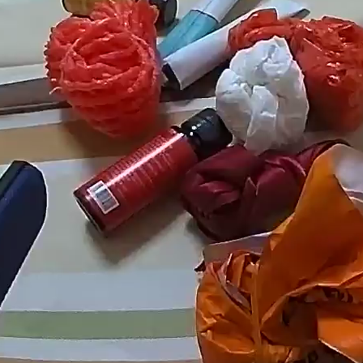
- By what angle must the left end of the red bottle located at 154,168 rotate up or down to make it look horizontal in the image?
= Turn it 36° up
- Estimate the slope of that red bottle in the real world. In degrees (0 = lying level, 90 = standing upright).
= 1°
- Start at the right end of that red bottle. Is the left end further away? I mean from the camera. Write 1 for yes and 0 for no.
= 0
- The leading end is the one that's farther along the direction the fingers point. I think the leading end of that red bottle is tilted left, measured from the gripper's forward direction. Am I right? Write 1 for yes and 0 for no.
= 0
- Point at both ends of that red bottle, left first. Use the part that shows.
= 86,216 and 222,118
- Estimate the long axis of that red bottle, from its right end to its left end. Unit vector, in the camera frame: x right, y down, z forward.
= [-0.77, 0.59, -0.25]
